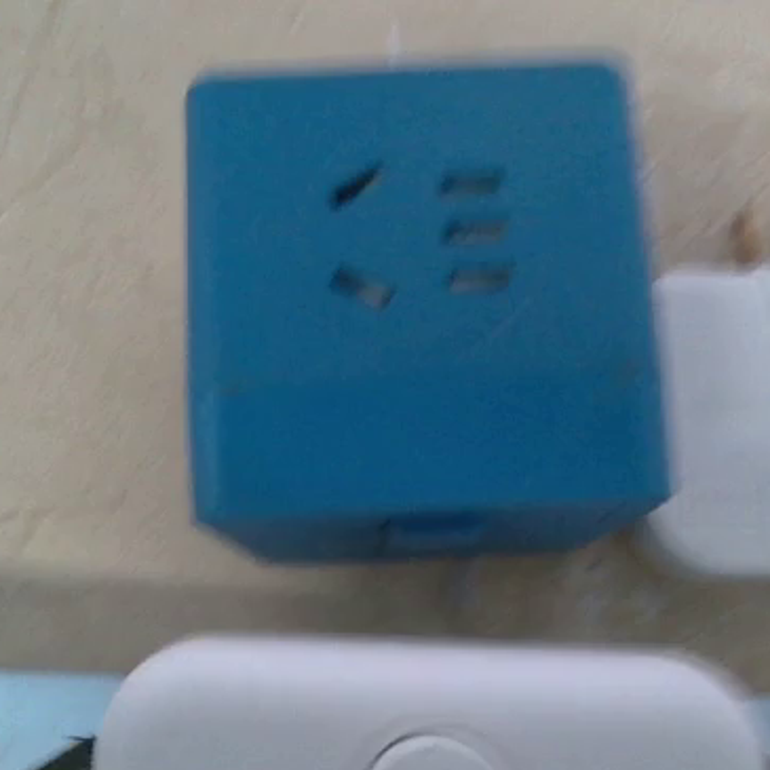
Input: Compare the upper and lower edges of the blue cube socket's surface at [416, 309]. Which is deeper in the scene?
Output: upper
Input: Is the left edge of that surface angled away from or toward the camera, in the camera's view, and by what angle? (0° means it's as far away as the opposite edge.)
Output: 2 degrees toward
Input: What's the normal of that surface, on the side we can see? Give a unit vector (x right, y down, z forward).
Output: (-0.01, -0.29, -0.96)
